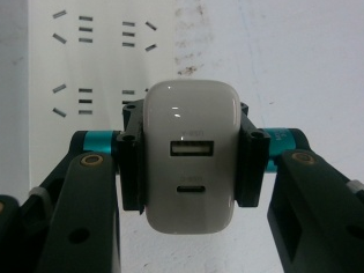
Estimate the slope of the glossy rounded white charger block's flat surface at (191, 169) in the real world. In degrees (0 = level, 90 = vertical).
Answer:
23°.
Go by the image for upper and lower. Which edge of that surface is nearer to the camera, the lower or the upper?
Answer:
Upper.
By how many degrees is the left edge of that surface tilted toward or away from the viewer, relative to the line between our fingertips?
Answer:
Away by 2°.
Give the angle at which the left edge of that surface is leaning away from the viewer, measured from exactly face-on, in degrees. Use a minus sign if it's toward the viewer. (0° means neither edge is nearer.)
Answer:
-5
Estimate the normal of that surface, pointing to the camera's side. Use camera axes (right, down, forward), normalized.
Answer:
(0.04, 0.26, -0.97)
